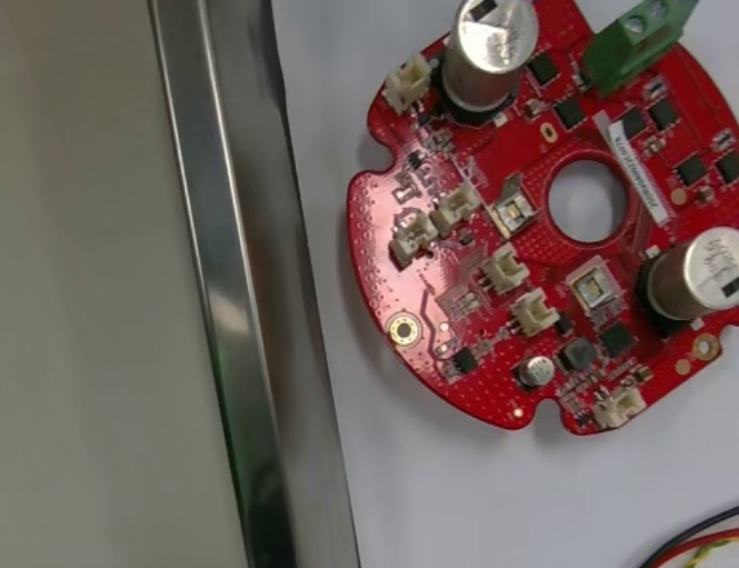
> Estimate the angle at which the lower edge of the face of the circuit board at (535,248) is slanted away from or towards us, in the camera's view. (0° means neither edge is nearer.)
Towards by 17°
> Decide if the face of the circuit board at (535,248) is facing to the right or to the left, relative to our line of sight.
Right
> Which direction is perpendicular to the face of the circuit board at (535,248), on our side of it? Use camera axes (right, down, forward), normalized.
[0.08, -0.24, -0.97]
